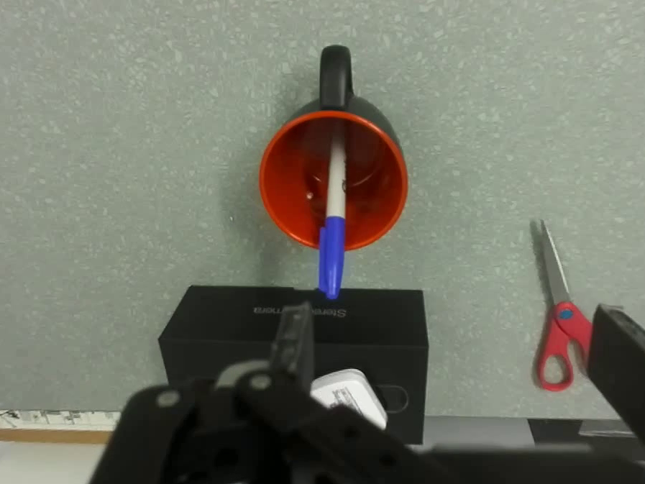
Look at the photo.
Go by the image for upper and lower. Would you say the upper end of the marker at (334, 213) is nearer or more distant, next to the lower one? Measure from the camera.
More distant
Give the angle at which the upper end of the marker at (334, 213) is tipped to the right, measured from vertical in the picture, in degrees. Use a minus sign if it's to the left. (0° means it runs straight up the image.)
4
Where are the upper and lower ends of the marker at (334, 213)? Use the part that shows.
(340, 124) and (328, 298)
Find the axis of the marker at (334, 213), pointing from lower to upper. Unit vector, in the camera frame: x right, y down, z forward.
(0.07, -0.93, 0.37)
